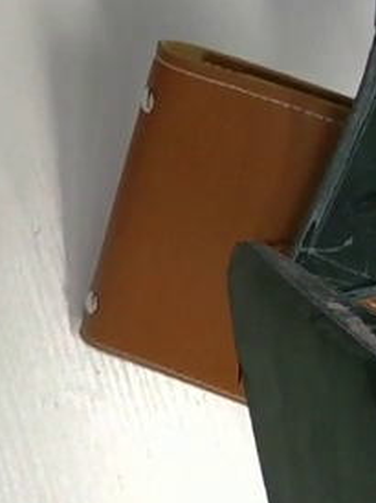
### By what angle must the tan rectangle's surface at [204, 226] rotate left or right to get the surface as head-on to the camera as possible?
Turn it right by 12 deg

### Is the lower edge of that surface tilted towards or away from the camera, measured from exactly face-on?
Away

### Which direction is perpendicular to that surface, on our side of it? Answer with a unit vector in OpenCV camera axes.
x=-0.20, y=0.48, z=-0.86

